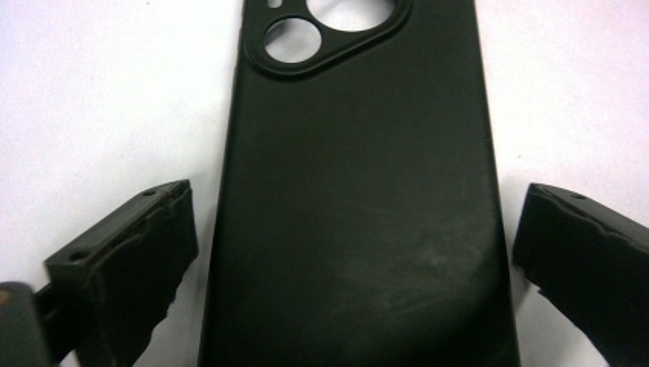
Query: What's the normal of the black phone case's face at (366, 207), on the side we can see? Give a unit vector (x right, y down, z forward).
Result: [0.00, -0.28, -0.96]
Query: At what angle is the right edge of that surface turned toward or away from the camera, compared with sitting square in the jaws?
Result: 0°
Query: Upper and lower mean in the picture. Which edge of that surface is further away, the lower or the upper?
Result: Upper
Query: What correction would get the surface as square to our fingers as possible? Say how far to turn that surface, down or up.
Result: Turn it 34° down
